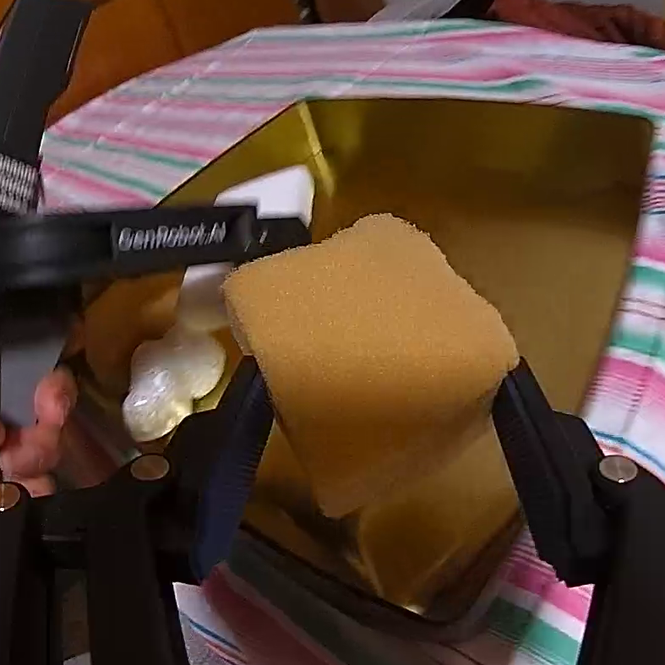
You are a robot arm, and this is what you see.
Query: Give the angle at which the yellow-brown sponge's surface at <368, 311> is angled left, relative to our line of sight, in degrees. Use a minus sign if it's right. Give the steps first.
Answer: Normal (right, down, forward): x=-0.10, y=-0.59, z=-0.80
Result: 3
